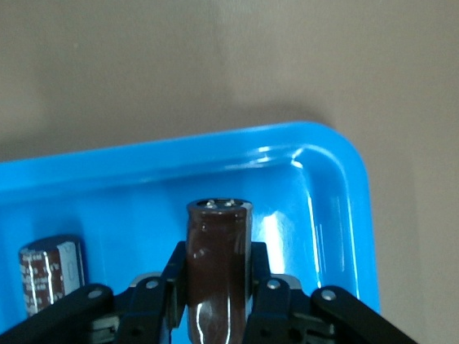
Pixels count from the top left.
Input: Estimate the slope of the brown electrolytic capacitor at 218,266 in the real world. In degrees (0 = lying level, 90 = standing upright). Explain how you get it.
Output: Ends: upper 220,199; lower 216,343
Axis, lower to upper (right, down, forward): [0.03, -1.00, -0.05]
Up: [0.01, 0.15, -0.99]
Result: 6 degrees.
